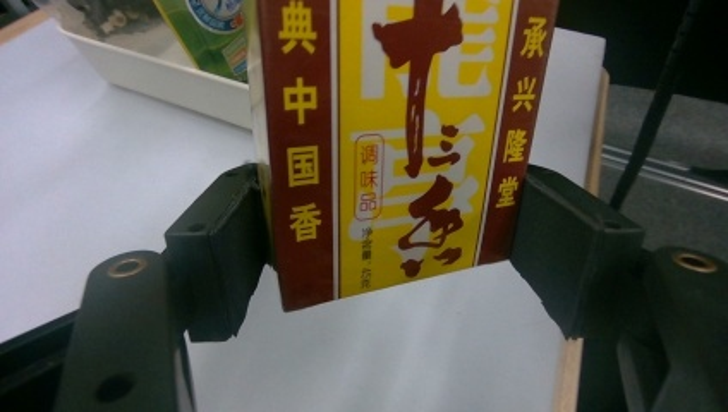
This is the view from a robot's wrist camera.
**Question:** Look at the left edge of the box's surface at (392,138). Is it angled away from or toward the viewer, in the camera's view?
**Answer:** toward

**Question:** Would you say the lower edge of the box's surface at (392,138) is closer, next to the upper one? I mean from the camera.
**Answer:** no

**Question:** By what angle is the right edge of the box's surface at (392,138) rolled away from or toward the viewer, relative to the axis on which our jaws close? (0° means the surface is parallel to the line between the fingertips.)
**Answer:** 20° away

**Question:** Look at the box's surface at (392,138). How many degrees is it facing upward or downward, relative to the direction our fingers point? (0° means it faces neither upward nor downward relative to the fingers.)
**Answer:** 4° down

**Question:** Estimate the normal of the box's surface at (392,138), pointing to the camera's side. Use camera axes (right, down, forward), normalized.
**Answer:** [0.35, 0.35, -0.87]

